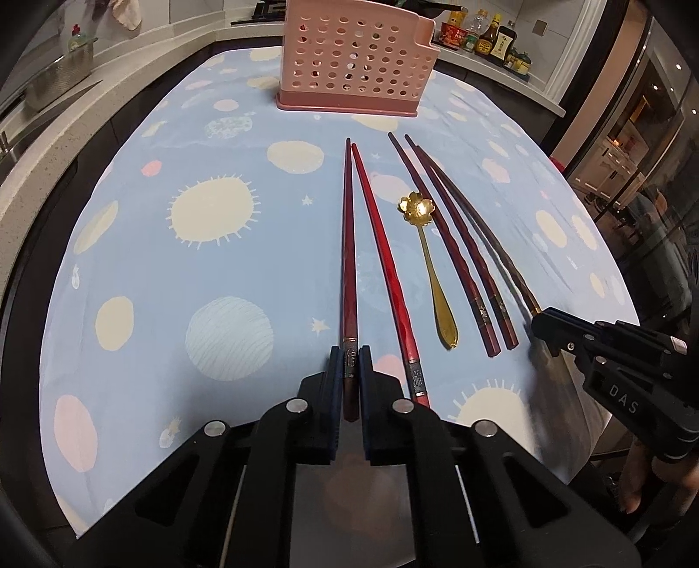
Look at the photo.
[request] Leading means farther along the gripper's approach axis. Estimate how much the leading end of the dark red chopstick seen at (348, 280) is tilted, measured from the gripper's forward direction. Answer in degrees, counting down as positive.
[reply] -43
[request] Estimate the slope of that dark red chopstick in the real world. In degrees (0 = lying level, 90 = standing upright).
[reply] 3 degrees
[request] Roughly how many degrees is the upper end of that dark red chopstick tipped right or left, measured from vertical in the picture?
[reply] 1 degree left
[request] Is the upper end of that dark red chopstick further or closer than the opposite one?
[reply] further
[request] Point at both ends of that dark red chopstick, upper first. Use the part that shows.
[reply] (347, 138) and (350, 421)
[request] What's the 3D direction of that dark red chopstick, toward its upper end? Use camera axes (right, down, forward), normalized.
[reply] x=-0.01, y=-0.85, z=0.53
